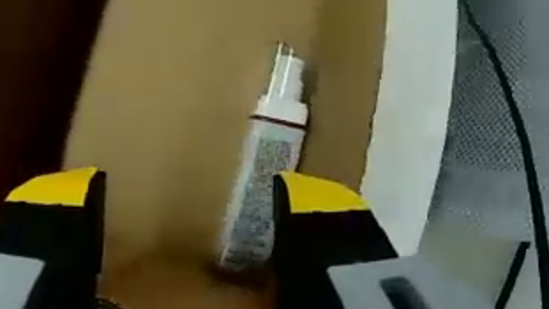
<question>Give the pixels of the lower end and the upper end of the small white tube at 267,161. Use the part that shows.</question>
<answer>231,271 and 296,47</answer>
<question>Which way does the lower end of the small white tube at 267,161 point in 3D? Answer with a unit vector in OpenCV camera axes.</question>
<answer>x=-0.25, y=0.97, z=-0.01</answer>
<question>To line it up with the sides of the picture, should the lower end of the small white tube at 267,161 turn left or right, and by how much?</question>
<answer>turn it right by 16°</answer>
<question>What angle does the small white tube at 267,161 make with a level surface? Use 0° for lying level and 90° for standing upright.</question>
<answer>2°</answer>
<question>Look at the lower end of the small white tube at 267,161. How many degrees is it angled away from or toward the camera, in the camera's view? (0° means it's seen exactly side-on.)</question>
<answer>away by 1°</answer>
